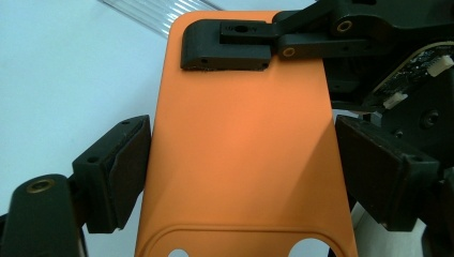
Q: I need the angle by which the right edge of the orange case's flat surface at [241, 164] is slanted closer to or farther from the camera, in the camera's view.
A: 5° farther
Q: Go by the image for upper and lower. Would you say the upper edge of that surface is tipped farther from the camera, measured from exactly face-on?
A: yes
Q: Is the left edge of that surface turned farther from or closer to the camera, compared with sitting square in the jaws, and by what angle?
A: 2° closer
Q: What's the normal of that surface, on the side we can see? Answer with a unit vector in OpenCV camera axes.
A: x=0.03, y=-0.35, z=-0.94
